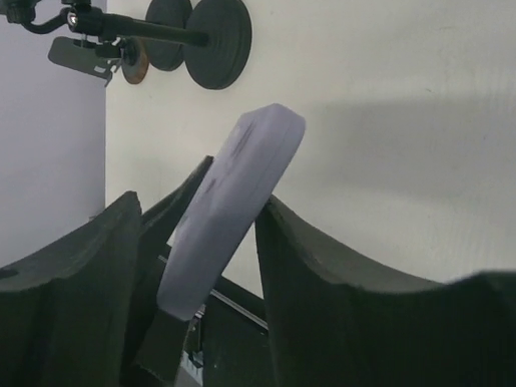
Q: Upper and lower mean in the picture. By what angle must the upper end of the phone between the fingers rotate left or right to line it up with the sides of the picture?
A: Turn it 30° left.
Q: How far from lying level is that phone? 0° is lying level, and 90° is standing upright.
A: 22°.
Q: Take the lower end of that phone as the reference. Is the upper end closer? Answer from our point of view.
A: Yes.
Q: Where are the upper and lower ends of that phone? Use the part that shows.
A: x=285, y=106 and x=166, y=313
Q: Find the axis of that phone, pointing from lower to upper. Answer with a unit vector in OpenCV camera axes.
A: (0.50, -0.86, -0.11)
